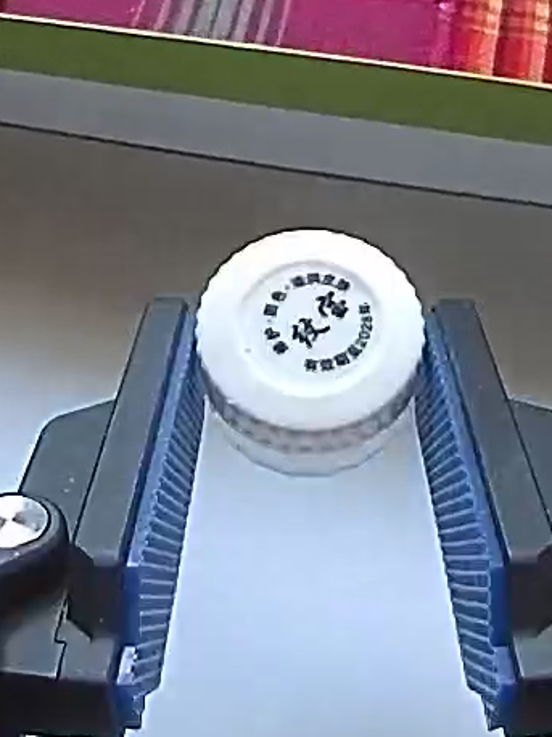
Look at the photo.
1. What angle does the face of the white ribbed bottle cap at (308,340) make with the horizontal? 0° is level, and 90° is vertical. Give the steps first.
Normal (right, down, forward): (-0.09, -0.28, -0.96)
Up: (-0.09, -0.34, -0.94)
Result: 3 degrees.
